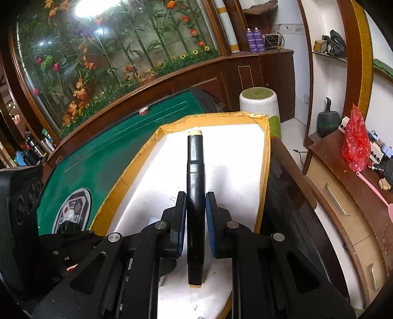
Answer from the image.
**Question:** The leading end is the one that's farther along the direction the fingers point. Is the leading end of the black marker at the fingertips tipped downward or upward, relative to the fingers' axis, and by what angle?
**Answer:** 65° upward

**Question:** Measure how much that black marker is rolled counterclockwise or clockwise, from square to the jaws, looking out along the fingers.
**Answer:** 0°

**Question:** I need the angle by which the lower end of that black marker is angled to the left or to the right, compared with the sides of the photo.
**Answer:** 1° to the left

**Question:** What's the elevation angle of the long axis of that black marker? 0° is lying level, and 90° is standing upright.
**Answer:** 32°

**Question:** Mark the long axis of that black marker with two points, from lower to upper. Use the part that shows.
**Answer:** [195, 287] and [197, 130]

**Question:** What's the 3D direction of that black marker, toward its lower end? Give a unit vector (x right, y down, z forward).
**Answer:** [-0.01, 0.98, -0.19]

